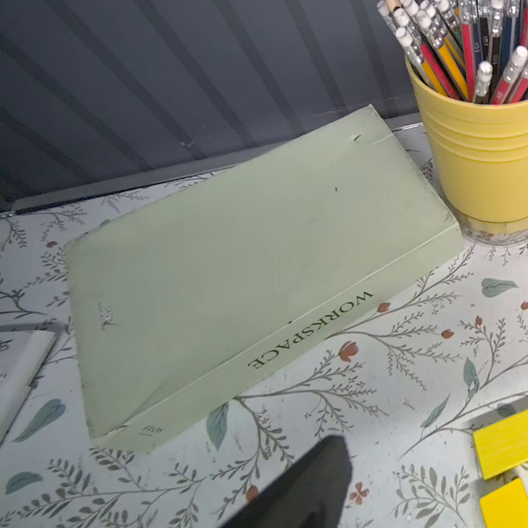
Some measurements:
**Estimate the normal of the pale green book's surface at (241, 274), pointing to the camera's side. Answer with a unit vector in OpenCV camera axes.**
[-0.48, -0.47, -0.74]

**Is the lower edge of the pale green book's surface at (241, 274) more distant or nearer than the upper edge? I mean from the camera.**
Nearer.

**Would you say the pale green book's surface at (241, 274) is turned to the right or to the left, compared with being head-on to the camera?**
To the left.

